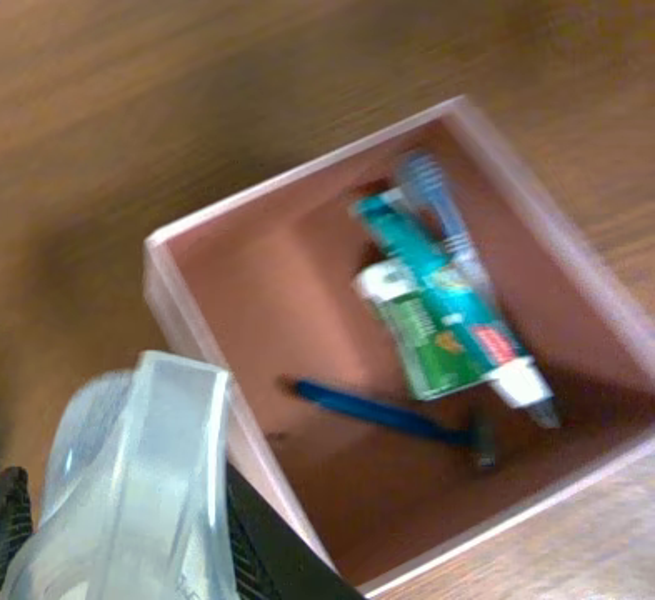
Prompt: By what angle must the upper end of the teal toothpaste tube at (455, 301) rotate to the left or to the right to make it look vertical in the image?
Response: turn it 39° right

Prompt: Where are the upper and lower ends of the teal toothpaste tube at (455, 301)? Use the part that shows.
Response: (368, 194) and (556, 426)

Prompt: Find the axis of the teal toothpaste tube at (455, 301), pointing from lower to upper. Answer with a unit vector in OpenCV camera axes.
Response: [-0.55, -0.81, 0.20]

